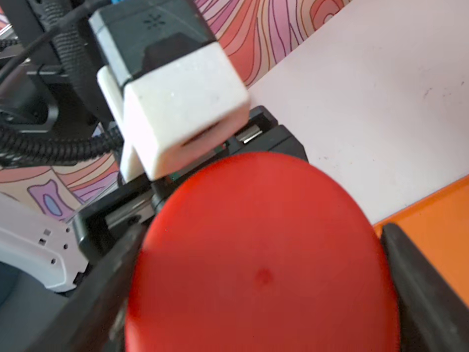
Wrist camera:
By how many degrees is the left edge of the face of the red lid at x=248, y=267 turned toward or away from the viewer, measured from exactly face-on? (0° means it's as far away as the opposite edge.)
0°
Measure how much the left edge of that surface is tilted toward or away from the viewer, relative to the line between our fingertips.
2° toward
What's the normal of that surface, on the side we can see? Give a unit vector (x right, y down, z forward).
x=-0.04, y=-0.29, z=-0.96
